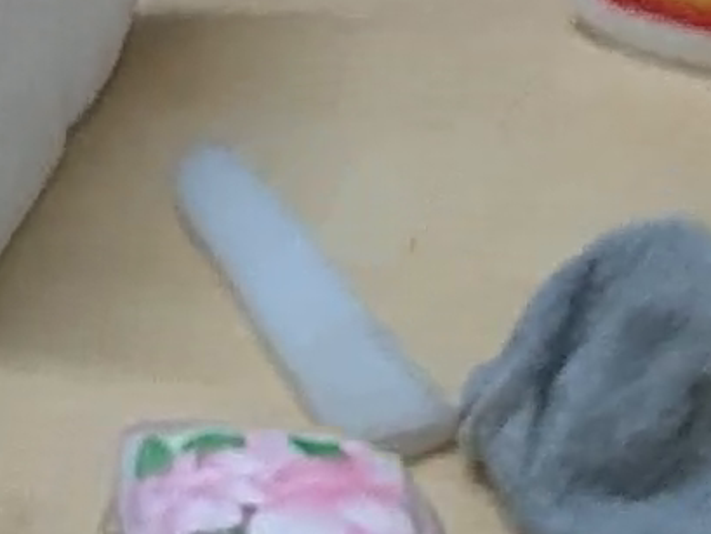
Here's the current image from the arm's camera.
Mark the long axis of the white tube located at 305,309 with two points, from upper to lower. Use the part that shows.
184,156 and 424,463
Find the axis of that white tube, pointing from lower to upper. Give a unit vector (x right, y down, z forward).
x=-0.46, y=-0.52, z=0.72
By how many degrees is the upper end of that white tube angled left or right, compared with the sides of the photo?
38° left
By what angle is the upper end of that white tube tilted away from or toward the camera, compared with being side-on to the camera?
48° away from the camera
